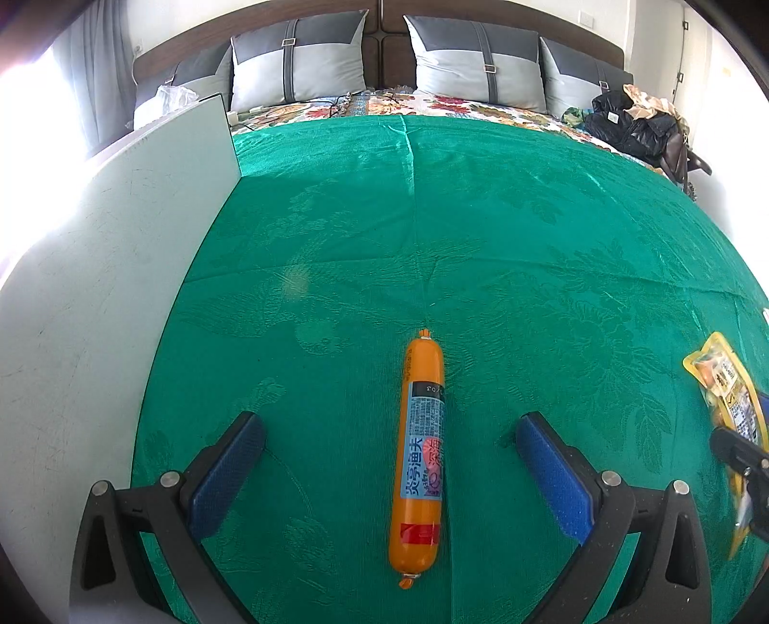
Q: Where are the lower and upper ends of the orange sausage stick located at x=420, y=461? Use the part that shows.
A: x=410, y=589 and x=424, y=329
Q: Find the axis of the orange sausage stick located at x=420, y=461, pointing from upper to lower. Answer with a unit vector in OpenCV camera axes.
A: (-0.09, 0.77, -0.63)
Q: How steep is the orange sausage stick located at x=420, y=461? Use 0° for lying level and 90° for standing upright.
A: 1 degree.
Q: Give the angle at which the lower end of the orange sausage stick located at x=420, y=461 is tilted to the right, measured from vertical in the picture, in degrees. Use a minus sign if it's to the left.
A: -3
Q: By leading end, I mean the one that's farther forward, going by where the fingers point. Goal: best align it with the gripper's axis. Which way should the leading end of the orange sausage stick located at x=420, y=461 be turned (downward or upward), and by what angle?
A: Turn it down by 39 degrees.
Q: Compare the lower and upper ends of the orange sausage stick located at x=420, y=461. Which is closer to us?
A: Lower.
